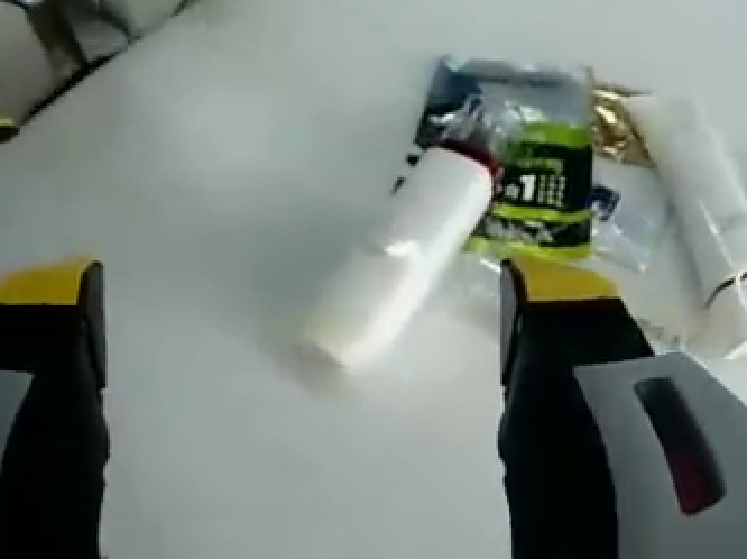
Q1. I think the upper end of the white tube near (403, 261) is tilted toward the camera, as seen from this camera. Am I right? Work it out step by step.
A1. Ends: upper (475, 159); lower (324, 357)
Axis, lower to upper (right, down, forward): [0.59, -0.76, 0.28]
Result: No

